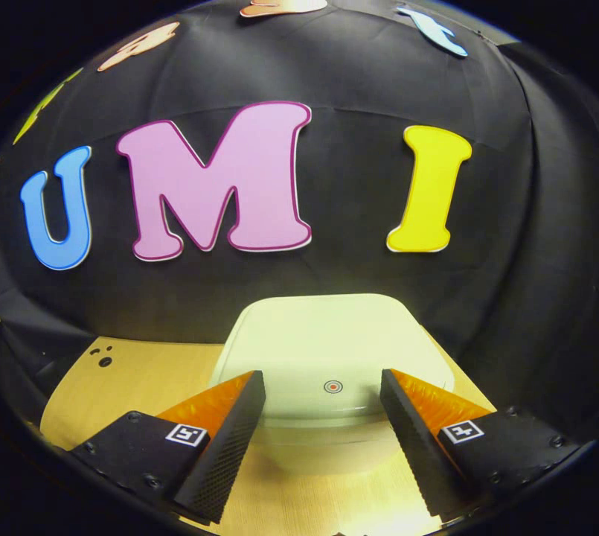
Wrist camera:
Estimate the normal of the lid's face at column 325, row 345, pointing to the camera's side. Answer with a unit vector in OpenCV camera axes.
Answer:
(-0.04, -0.94, -0.33)
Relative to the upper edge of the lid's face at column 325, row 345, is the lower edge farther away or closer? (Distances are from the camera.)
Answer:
closer
